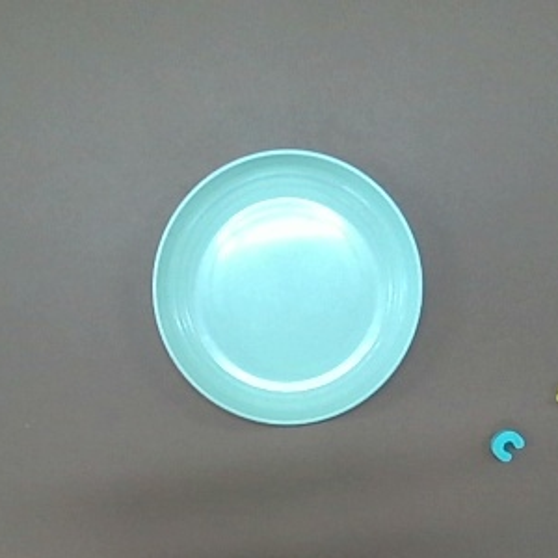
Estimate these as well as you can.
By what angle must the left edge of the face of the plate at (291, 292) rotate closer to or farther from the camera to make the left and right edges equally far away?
Turn it 2 degrees farther from the camera.
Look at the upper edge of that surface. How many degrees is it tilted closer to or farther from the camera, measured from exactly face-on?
1 degree closer.
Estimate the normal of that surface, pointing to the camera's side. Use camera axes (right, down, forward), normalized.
(0.03, -0.01, -1.00)
